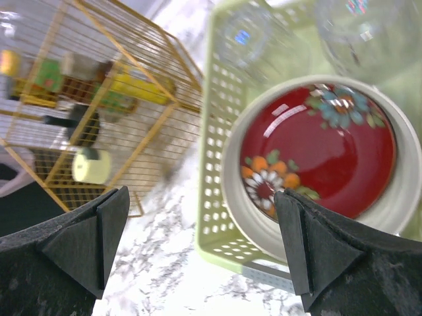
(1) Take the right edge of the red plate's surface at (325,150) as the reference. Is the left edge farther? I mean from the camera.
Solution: Yes.
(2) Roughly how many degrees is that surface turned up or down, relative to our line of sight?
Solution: Up by 6°.
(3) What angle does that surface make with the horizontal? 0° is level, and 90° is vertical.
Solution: 4°.
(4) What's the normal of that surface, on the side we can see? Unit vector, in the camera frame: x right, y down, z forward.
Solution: (-0.58, -0.08, -0.81)
